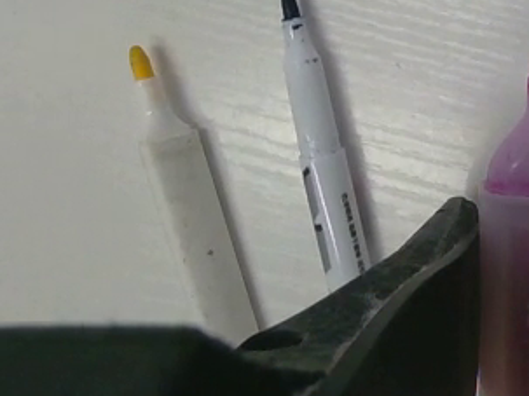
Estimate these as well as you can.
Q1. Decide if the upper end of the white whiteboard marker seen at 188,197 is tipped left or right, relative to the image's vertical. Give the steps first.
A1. Ends: upper 138,46; lower 237,343
Result: Left

